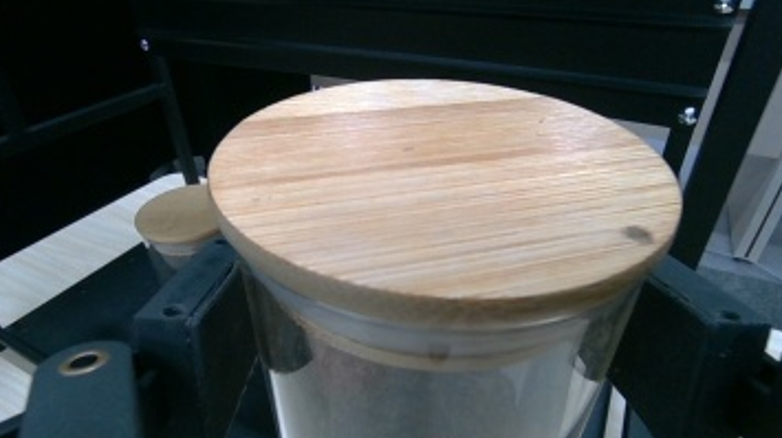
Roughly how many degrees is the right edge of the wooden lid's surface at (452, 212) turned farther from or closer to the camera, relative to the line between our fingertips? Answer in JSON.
{"direction": "none", "degrees": 0}

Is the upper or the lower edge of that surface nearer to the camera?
Lower

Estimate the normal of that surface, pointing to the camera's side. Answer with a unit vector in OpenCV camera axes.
[0.03, -0.79, -0.61]

